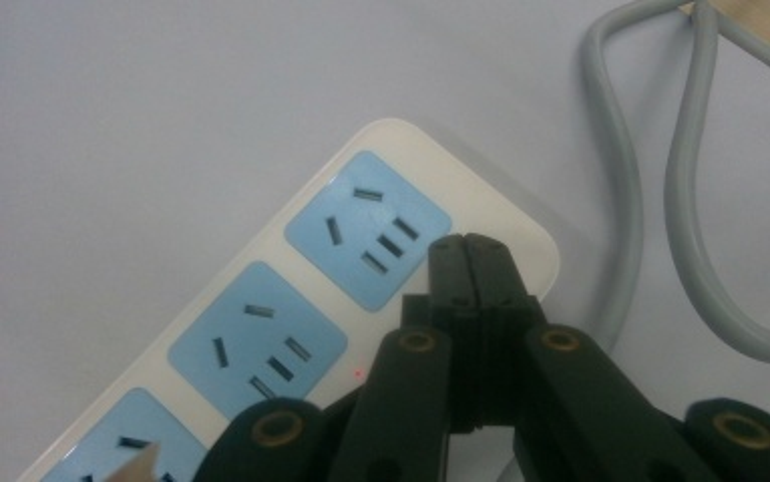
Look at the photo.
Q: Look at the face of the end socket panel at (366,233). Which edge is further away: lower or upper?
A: The upper edge
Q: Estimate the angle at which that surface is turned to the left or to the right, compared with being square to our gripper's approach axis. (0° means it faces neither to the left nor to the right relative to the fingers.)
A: 3° to the right
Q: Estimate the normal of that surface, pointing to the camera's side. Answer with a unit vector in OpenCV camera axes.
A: (-0.03, -0.22, -0.97)
